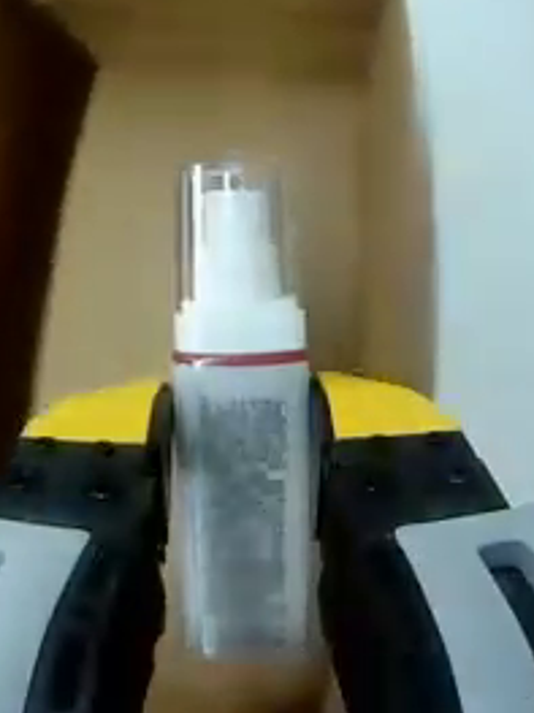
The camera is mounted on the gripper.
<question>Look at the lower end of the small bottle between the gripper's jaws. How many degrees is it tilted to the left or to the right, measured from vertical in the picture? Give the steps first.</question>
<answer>Ends: lower 239,657; upper 240,163
Result: 0 degrees.</answer>
